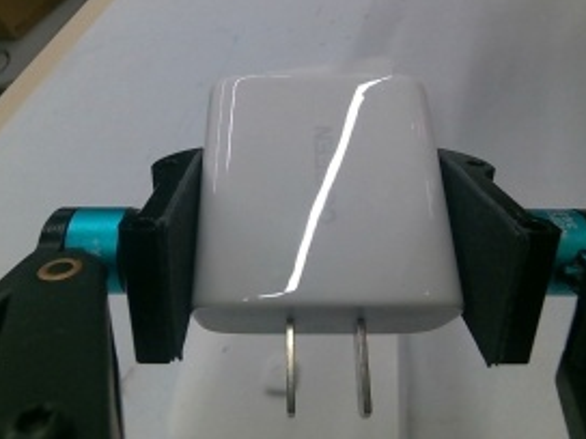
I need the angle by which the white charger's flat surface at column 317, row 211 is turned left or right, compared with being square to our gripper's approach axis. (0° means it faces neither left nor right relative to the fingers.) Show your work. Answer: Normal (right, down, forward): (-0.03, -0.35, -0.93)
Fingers: (-0.03, -0.38, 0.93)
Result: 5° left
